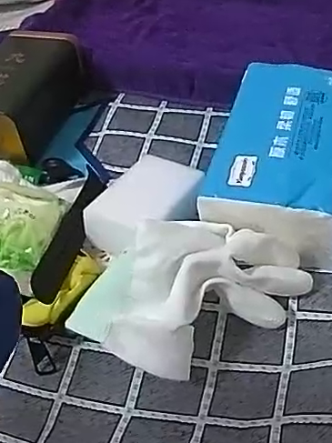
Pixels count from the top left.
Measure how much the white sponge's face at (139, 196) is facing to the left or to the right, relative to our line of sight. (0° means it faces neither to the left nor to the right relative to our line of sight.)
Left by 6°.

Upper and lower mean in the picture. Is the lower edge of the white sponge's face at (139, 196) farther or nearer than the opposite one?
Nearer.

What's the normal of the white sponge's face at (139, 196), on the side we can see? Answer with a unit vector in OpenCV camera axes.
x=-0.04, y=-0.73, z=-0.68

